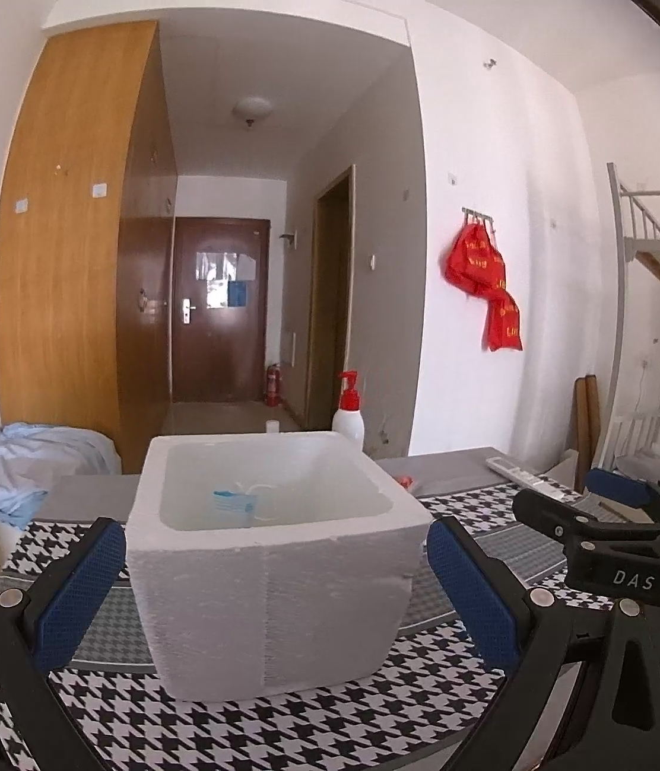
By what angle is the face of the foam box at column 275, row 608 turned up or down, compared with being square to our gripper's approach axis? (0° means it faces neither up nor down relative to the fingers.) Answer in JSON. {"direction": "none", "degrees": 0}
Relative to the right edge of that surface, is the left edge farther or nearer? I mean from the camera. nearer
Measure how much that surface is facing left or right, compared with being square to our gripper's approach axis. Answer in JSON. {"direction": "right", "degrees": 11}
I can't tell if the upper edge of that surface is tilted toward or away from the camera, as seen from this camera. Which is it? toward
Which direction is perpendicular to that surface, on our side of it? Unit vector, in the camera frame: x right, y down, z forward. [0.35, 0.19, -0.92]
